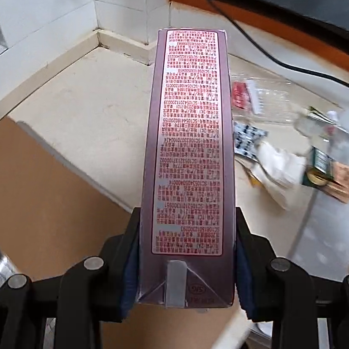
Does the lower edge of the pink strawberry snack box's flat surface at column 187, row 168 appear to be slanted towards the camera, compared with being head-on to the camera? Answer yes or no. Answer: yes
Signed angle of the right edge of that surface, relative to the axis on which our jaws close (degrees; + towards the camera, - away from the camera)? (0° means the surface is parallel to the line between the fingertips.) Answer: 0
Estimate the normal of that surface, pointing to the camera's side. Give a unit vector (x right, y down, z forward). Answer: x=-0.01, y=-0.25, z=-0.97
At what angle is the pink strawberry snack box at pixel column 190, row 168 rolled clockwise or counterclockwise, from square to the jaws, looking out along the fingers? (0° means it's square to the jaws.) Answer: clockwise by 2°
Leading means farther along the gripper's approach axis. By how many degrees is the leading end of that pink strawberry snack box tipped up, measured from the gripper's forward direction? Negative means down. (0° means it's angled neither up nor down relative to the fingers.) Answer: 55
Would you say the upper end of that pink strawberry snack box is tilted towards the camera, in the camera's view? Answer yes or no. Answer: no
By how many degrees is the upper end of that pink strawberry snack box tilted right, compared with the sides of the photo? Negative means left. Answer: 1
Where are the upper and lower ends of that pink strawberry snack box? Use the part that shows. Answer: column 192, row 28 and column 186, row 308
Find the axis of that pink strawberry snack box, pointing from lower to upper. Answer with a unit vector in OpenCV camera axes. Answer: x=0.04, y=-0.97, z=0.25
